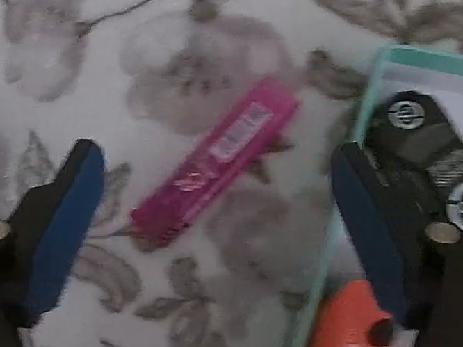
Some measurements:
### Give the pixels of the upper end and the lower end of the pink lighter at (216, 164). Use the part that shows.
(284, 86) and (146, 238)

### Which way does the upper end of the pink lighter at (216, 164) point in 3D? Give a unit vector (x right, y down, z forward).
x=0.66, y=-0.75, z=0.00

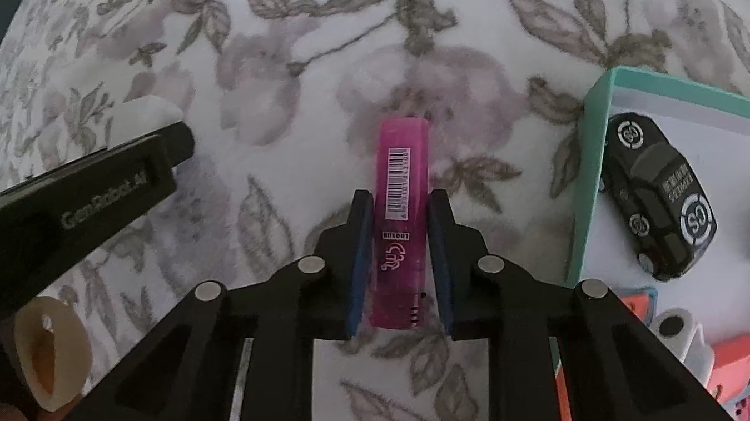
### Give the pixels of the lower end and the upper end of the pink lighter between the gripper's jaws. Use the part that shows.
(393, 329) and (407, 117)

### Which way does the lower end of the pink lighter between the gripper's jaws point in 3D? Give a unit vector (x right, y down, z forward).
x=-0.08, y=1.00, z=-0.05

